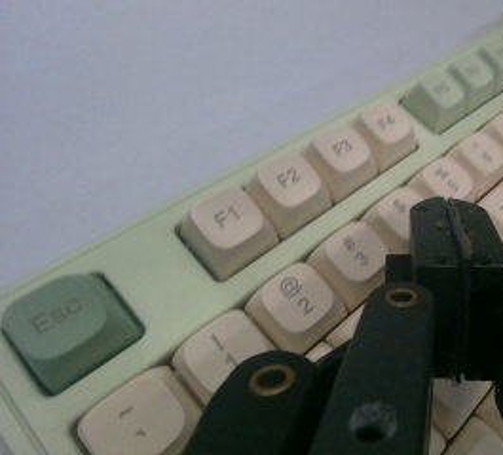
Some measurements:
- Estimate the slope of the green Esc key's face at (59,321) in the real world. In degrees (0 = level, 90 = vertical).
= 8 degrees
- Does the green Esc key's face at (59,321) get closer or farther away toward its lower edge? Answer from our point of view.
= closer
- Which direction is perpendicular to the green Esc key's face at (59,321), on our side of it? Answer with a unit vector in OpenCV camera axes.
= x=0.04, y=-0.41, z=-0.91
